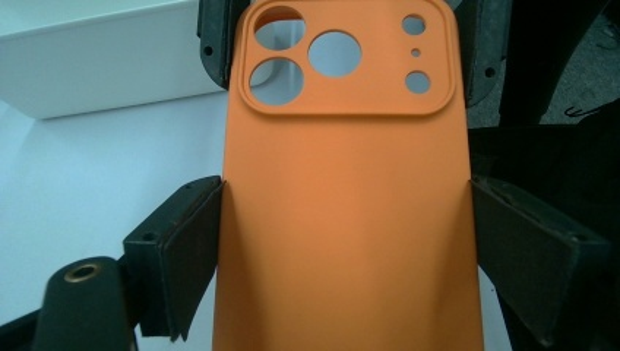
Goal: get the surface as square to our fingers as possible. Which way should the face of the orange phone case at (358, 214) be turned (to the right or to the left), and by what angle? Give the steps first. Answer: Normal (right, down, forward): x=-0.04, y=-0.16, z=-0.99
Fingers: x=0.00, y=-0.30, z=0.95
Result: turn it 3 degrees right
